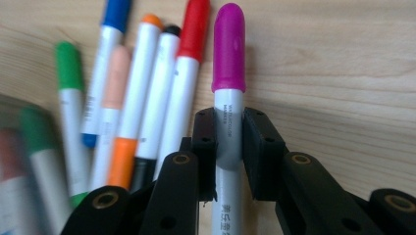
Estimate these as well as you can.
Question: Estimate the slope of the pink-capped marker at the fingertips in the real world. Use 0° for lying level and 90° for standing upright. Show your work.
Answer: Ends: lower [228, 234]; upper [229, 3]
Axis, upper to lower (right, down, forward): x=-0.02, y=0.99, z=-0.13
Up: x=-0.34, y=-0.14, z=-0.93
Result: 1 deg.

